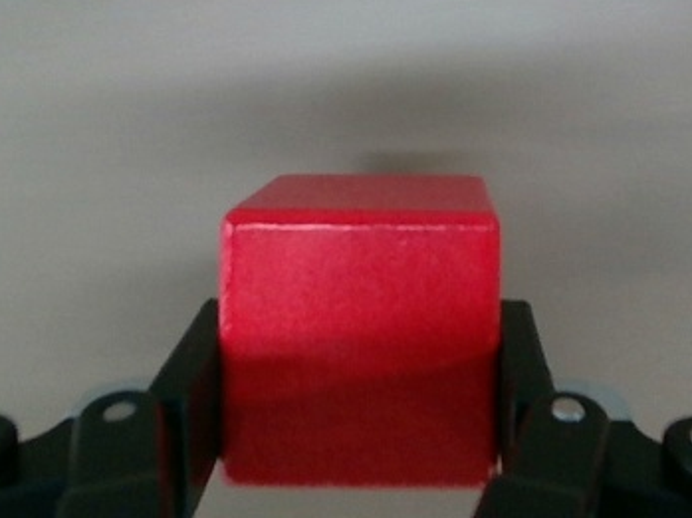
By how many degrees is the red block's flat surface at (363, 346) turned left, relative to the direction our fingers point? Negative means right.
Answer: 0
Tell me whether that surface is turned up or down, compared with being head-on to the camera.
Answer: down
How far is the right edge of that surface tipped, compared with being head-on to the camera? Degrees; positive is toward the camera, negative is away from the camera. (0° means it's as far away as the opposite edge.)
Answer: 4
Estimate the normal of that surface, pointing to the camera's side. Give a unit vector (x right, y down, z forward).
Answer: x=-0.09, y=0.29, z=-0.95
